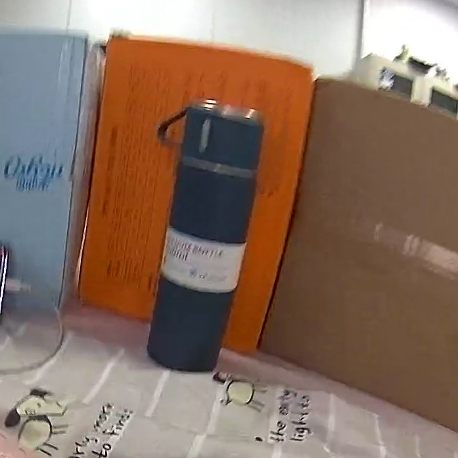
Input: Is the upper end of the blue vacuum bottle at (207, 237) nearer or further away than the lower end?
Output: nearer
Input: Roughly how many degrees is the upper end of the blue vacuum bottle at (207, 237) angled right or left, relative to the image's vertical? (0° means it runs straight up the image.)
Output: right by 9 deg
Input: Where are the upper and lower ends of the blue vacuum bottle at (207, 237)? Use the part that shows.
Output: (225, 103) and (181, 371)
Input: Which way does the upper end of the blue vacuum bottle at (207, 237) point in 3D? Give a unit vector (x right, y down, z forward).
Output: x=0.19, y=-0.96, z=-0.21
